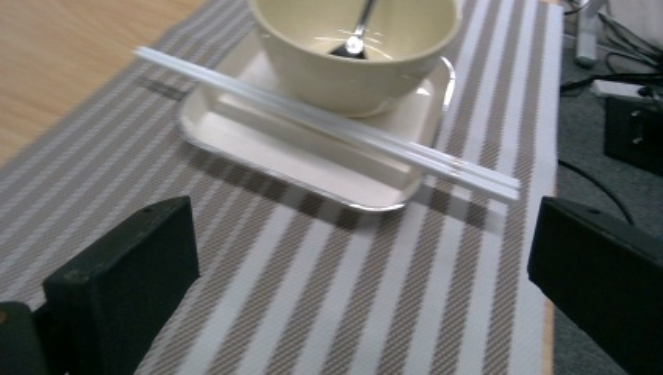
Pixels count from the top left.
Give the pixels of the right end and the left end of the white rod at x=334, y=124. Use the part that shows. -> x=519, y=194 and x=136, y=50
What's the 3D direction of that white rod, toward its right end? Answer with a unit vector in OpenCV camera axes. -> (0.91, 0.38, -0.16)
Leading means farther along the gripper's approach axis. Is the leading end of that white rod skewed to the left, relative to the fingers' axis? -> Yes.
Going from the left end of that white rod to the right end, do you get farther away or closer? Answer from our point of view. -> Closer.
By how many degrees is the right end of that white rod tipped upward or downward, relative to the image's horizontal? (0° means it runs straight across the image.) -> 21° down.
